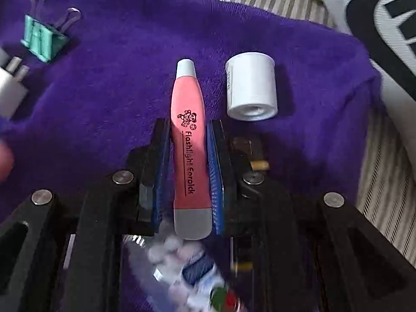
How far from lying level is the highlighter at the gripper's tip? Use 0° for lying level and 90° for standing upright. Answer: 1°
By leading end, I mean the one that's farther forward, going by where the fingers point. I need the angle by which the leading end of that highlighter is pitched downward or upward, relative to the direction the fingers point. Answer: upward by 42°
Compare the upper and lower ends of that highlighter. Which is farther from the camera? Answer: the upper end
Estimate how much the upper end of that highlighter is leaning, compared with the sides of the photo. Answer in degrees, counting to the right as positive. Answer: -3
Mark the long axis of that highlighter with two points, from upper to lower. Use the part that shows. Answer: (185, 59) and (195, 239)
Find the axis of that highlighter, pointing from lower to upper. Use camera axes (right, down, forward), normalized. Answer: x=-0.08, y=-0.98, z=0.20
